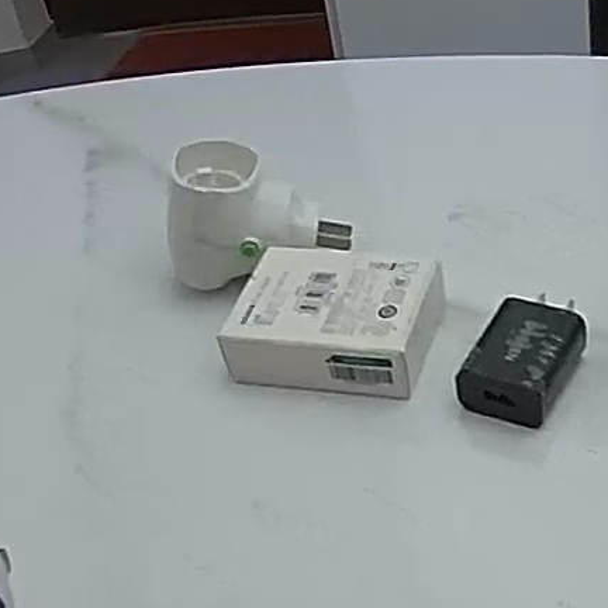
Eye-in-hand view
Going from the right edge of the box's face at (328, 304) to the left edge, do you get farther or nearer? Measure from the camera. farther
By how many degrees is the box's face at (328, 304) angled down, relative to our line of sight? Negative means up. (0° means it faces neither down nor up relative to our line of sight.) -50
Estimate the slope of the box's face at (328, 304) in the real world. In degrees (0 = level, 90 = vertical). 2°
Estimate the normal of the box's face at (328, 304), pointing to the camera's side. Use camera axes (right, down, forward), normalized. x=-0.20, y=-0.75, z=-0.63
